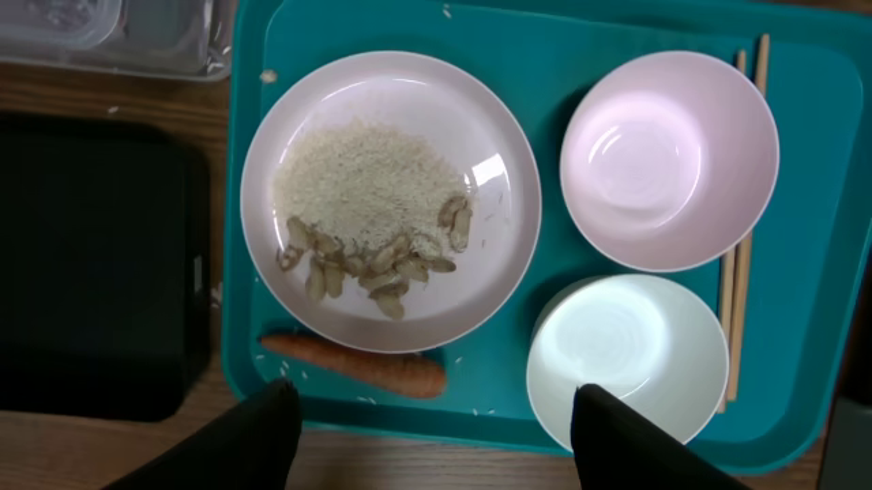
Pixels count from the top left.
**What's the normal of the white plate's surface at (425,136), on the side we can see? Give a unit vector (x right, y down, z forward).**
(0.00, 0.17, -0.98)

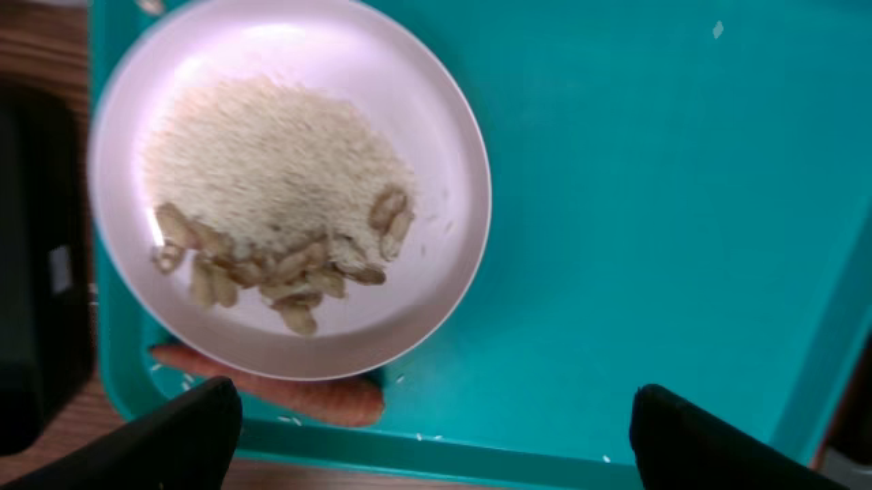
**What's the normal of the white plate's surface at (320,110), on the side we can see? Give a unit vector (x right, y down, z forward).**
(0.07, 0.26, -0.96)

